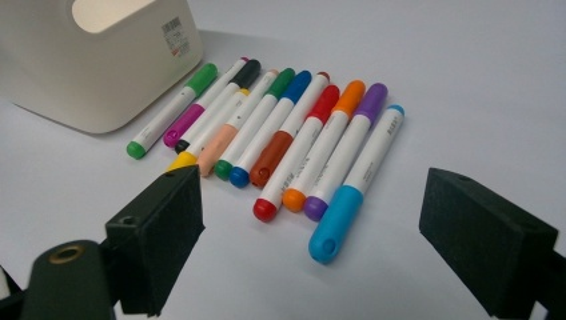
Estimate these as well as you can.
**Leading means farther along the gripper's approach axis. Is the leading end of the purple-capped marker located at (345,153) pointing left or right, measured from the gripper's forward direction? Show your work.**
Ends: upper (383,85); lower (308,217)
Axis, lower to upper (right, down, forward): x=0.50, y=-0.69, z=0.53
Fingers: x=-0.01, y=-0.31, z=0.95
Result: right

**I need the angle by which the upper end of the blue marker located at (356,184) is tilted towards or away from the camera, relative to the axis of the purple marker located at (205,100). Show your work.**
Ends: upper (398,106); lower (315,259)
Axis, lower to upper (right, down, forward): x=0.52, y=-0.67, z=0.53
Other ends: upper (246,57); lower (164,143)
Other axis, lower to upper: x=0.42, y=-0.72, z=0.56
Result: 0°

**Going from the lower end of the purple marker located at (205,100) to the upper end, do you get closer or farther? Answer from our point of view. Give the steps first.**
Ends: upper (246,57); lower (164,143)
Axis, lower to upper (right, down, forward): x=0.42, y=-0.72, z=0.56
Result: farther

